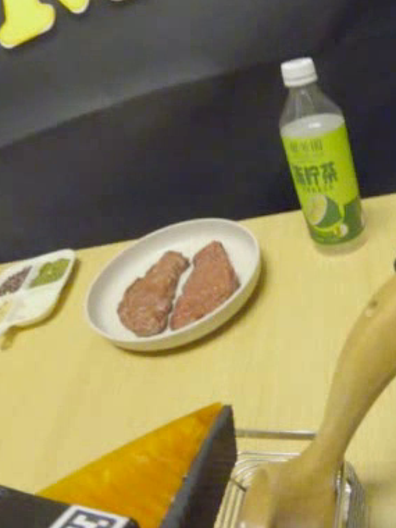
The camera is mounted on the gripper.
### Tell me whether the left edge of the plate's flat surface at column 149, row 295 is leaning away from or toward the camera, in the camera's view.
Away.

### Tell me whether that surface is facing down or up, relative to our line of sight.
Up.

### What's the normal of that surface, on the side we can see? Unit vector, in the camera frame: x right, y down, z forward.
[-0.41, -0.72, -0.55]

